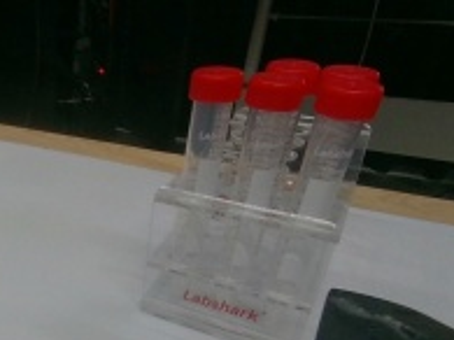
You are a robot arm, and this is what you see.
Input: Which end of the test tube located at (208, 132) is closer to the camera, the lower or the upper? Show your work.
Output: Ends: lower (198, 193); upper (218, 66)
Axis, upper to lower (right, down, forward): (-0.13, 0.87, 0.48)
Result: The upper end.
